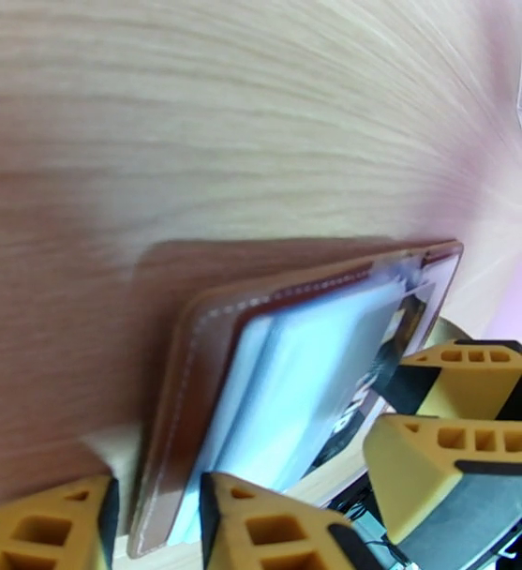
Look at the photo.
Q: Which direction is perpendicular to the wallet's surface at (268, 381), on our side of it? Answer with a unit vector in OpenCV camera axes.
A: x=0.64, y=0.45, z=-0.63
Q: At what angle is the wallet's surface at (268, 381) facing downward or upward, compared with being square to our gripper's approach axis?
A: Downward by 3 degrees
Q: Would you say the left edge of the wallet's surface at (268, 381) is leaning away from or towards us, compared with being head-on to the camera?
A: Towards us
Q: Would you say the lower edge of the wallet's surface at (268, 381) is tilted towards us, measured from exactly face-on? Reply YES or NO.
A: NO
